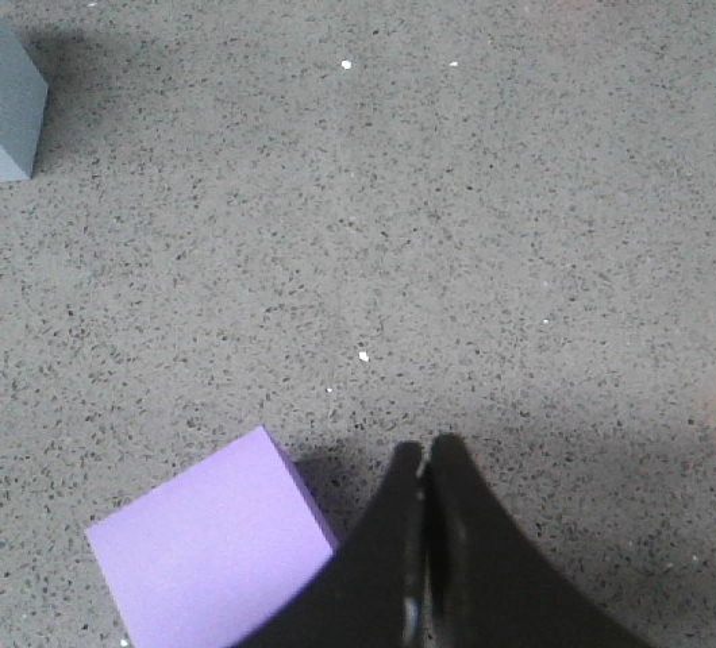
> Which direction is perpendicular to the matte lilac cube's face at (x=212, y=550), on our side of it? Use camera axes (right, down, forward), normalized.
(-0.07, -0.38, -0.92)
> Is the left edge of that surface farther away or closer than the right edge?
Farther away.
